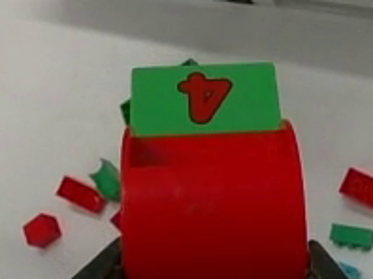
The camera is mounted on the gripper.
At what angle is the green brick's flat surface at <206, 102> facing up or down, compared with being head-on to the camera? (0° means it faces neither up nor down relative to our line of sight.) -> Up by 42 degrees.
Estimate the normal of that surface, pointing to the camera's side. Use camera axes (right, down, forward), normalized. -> (-0.01, -0.64, -0.77)
